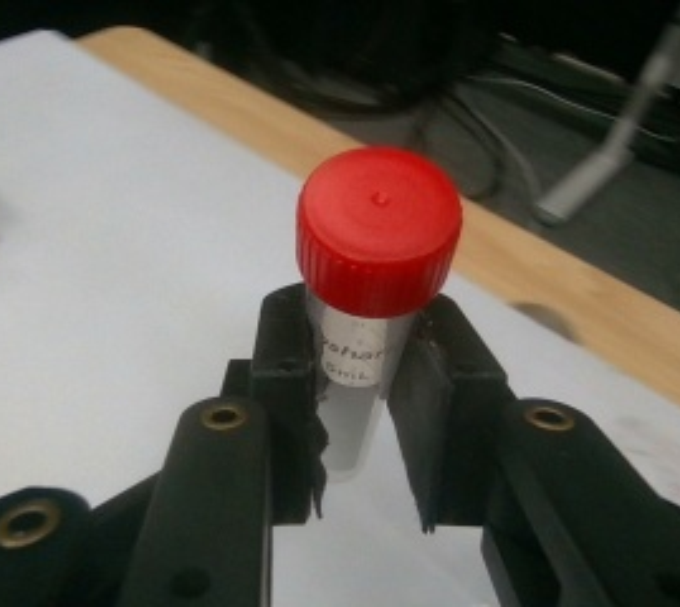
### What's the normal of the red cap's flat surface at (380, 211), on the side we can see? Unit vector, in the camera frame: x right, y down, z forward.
(0.02, -0.53, -0.85)

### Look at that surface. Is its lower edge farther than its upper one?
No

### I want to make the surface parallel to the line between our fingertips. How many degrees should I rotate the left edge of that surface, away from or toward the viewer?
Turn it toward the viewer by 3°

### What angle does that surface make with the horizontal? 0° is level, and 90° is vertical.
10°

